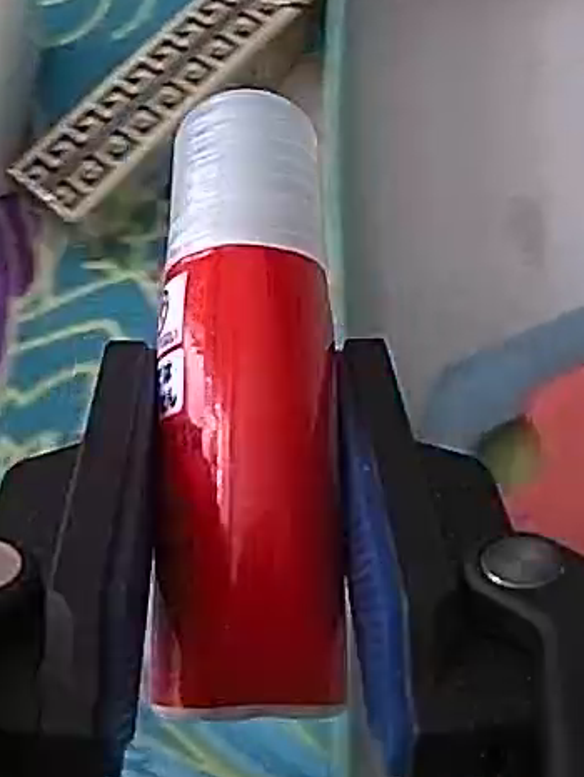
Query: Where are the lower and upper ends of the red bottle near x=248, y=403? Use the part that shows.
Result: x=250, y=714 and x=245, y=90
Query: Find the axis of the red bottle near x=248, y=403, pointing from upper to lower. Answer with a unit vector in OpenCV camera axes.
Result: x=0.03, y=0.91, z=-0.41
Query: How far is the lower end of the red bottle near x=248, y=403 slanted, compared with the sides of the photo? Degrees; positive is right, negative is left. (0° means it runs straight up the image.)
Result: 0
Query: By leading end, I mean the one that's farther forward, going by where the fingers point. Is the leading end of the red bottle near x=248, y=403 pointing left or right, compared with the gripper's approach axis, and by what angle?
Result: 0 deg
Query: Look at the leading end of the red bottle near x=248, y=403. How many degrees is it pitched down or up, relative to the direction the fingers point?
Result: up by 36 deg
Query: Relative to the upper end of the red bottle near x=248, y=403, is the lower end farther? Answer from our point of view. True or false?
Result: false
